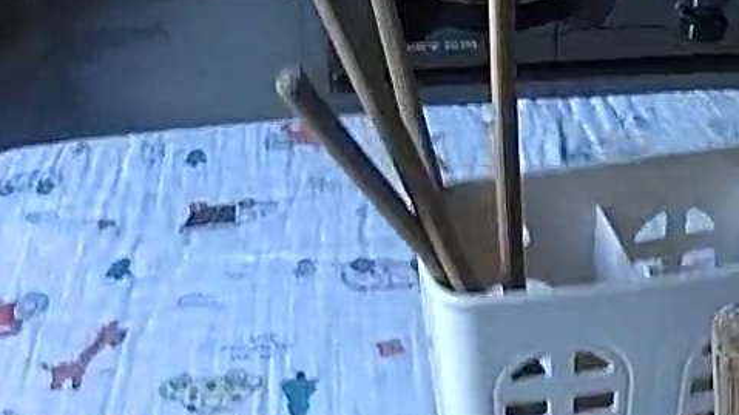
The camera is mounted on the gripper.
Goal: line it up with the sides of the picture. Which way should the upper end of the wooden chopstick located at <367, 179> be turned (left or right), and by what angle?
Turn it 38 deg right.
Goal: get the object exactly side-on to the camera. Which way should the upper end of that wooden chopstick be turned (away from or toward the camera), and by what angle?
Turn it 47 deg away from the camera.
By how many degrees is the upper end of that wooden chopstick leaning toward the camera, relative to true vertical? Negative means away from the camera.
19
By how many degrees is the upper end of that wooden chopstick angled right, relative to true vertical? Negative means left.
-23
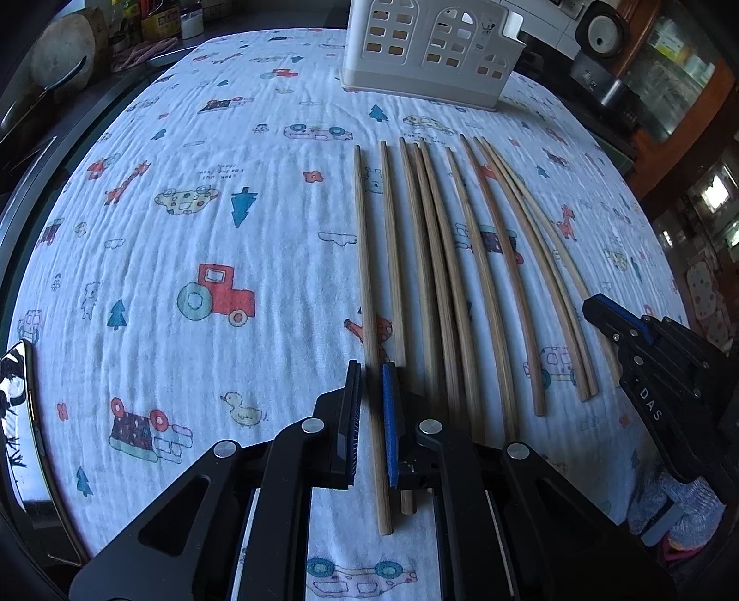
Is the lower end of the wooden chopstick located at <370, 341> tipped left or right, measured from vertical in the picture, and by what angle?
4 deg right.
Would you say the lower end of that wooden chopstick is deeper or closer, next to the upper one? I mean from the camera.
Closer.
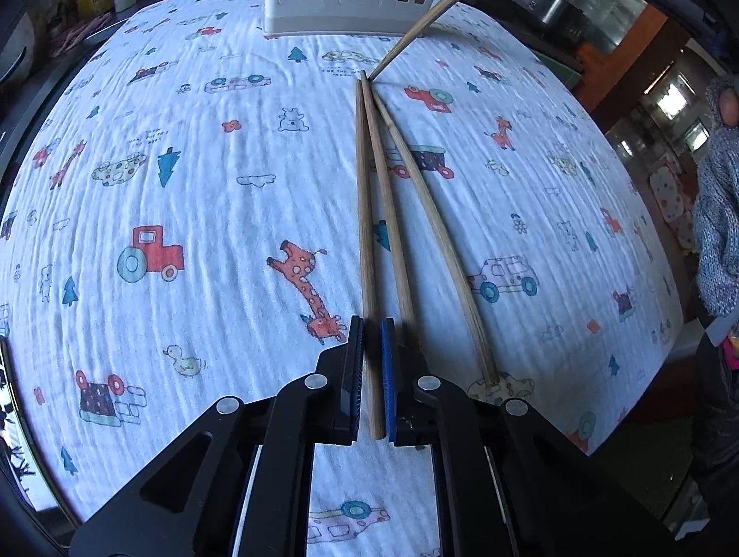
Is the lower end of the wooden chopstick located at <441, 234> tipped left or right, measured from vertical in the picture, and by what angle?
22 deg right.
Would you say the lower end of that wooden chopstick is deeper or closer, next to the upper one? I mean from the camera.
Closer.
